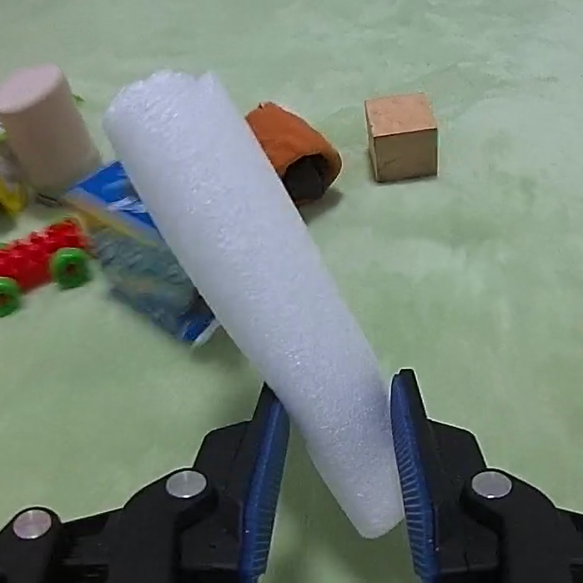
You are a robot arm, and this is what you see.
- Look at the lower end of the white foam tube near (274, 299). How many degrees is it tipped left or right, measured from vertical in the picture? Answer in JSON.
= {"direction": "right", "degrees": 29}
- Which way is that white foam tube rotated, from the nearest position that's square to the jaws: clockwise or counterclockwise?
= Counterclockwise.
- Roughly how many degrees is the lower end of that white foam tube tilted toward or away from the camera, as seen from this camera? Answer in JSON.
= {"direction": "away", "degrees": 7}
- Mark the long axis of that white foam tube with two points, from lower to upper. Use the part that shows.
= (405, 521) and (154, 71)
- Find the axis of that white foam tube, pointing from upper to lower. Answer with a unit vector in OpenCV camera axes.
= x=0.48, y=0.87, z=0.10
